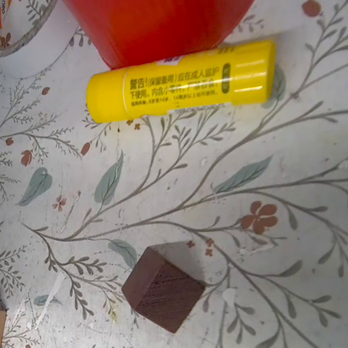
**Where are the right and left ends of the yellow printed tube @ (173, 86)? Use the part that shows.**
(274, 67) and (86, 102)

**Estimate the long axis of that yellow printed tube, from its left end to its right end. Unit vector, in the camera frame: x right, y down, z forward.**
(0.95, 0.00, -0.32)

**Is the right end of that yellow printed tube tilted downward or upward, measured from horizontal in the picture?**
Up

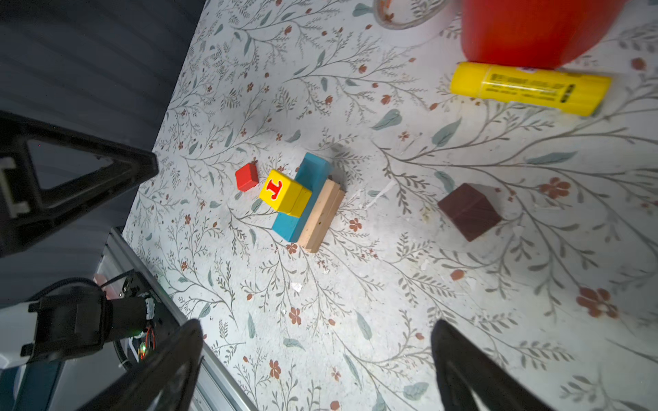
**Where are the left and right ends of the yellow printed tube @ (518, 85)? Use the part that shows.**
(452, 77) and (605, 95)

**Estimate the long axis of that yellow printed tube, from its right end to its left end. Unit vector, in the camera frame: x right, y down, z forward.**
(-0.76, -0.41, 0.51)

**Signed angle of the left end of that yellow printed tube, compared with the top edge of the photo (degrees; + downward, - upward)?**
-7

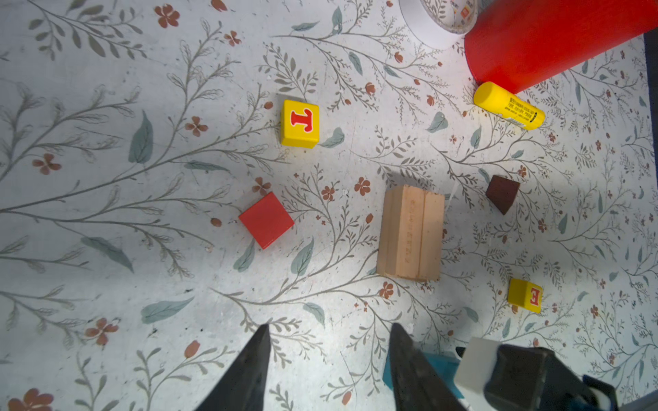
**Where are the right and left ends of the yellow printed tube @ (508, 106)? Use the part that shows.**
(541, 124) and (477, 89)

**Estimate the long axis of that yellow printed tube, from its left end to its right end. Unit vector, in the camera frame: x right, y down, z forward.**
(0.92, 0.21, 0.32)

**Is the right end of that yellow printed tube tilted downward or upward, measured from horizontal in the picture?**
Down

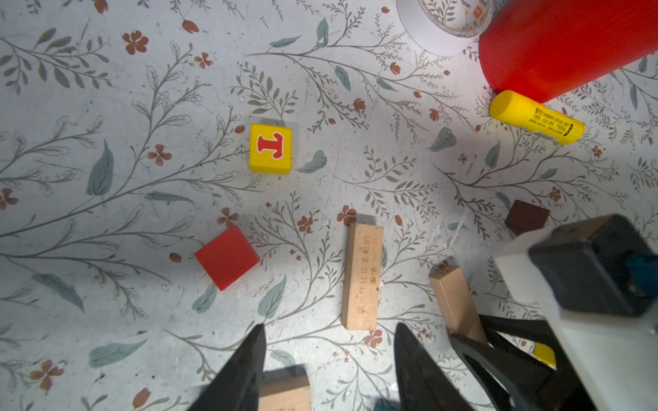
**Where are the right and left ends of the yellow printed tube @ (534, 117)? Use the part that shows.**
(580, 138) and (494, 99)

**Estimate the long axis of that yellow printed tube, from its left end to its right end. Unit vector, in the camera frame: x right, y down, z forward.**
(0.95, 0.25, 0.20)

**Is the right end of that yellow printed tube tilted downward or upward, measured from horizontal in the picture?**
Down

